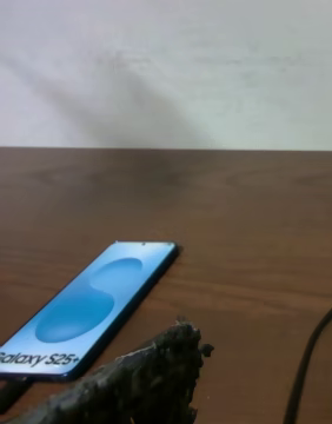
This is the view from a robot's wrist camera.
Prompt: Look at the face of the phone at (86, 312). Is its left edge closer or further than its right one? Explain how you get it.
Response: Normal (right, down, forward): [-0.28, -0.85, -0.45]
Result: Further.

